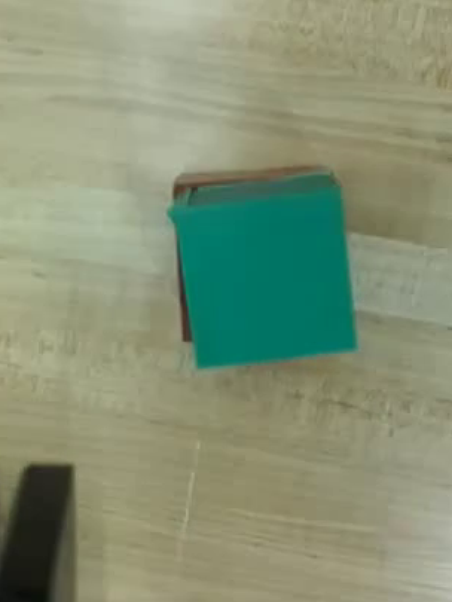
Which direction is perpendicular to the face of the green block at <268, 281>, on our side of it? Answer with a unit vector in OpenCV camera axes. [-0.04, 0.20, -0.98]
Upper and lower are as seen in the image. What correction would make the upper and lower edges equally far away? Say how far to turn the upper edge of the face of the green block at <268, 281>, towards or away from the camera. Turn it 11 degrees away from the camera
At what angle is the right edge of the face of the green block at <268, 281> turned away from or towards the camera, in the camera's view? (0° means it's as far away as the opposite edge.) 0 degrees
